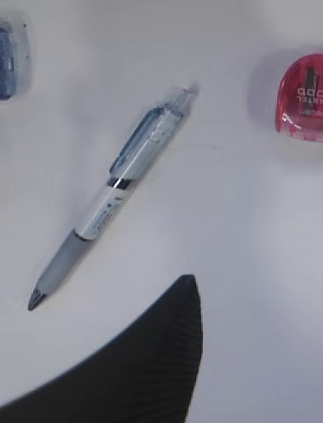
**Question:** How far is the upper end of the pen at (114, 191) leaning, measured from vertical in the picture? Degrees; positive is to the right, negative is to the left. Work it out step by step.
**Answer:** Ends: upper (187, 85); lower (31, 311)
Result: 35

